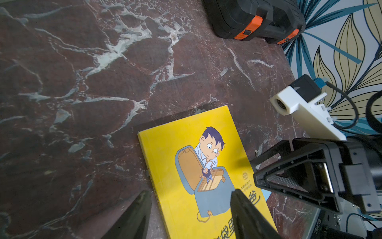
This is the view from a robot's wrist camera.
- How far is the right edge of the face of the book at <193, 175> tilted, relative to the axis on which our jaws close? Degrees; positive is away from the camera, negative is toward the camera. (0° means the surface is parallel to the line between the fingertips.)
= 28
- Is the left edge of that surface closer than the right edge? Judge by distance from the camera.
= yes
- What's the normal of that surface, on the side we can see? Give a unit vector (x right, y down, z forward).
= (0.46, -0.23, -0.86)
